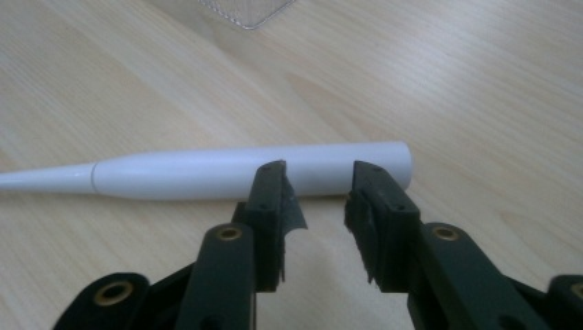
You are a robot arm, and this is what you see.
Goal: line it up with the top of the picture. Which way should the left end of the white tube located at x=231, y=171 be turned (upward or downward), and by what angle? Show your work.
Ends: left x=0, y=186; right x=411, y=159
Result: turn it upward by 4 deg
